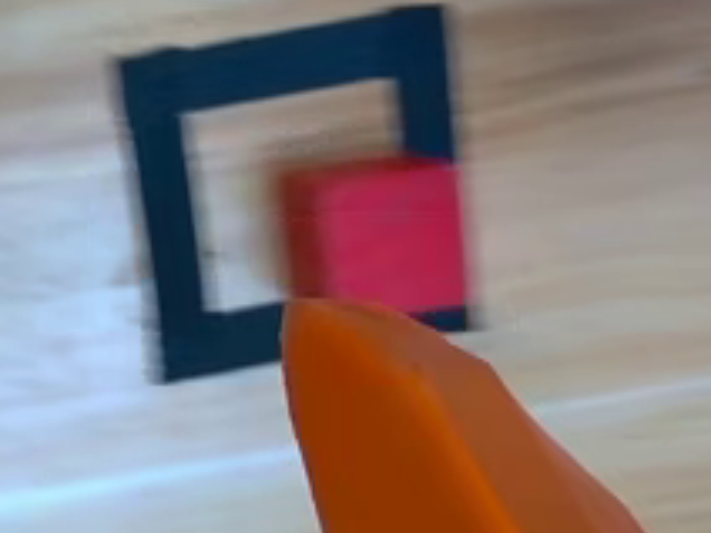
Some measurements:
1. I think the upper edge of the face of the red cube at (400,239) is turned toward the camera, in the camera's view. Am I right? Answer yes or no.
yes
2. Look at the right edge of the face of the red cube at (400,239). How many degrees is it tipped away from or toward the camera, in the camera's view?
away from the camera by 23°
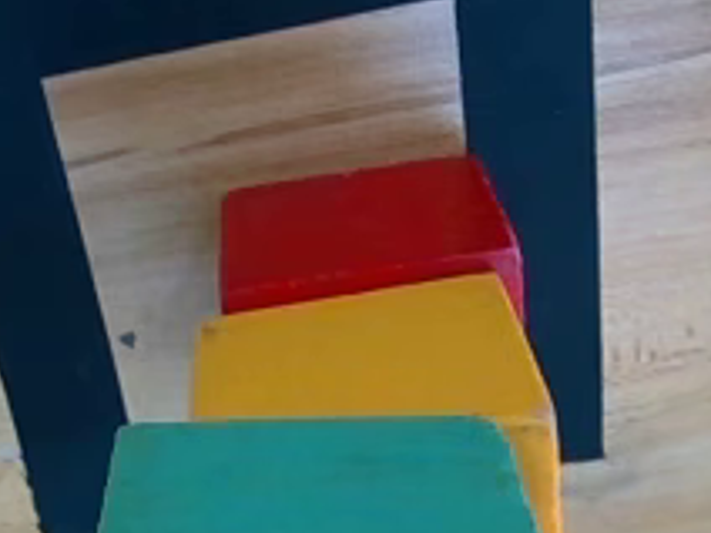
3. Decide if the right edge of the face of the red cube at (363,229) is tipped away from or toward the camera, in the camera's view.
toward the camera
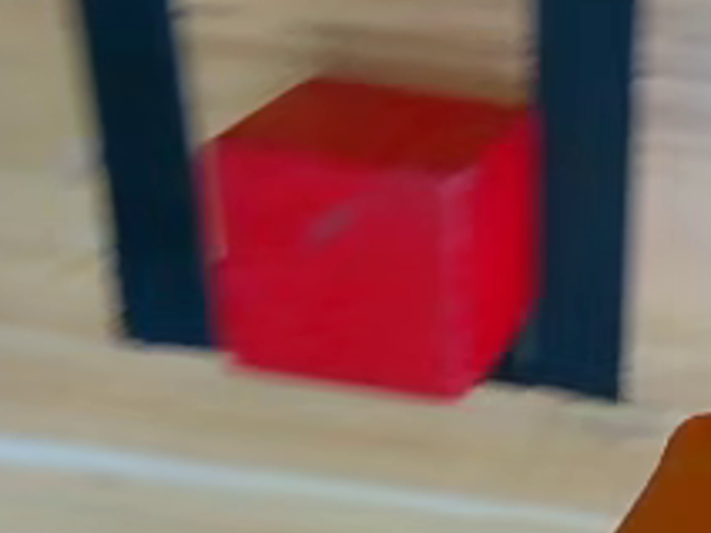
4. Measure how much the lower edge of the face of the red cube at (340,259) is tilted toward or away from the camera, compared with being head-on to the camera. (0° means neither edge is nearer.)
away from the camera by 26°
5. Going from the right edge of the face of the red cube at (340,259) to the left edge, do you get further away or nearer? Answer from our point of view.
further away
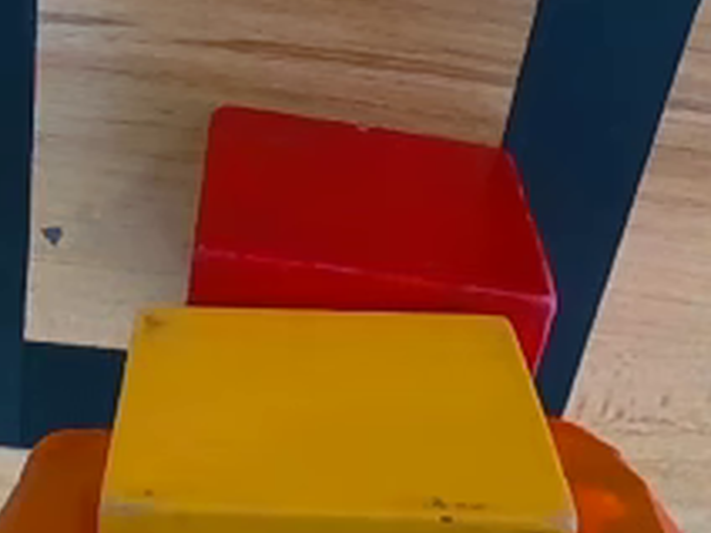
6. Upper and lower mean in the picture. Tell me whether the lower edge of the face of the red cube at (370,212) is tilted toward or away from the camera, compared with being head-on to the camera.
toward the camera
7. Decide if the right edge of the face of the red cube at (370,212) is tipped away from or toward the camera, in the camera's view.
away from the camera
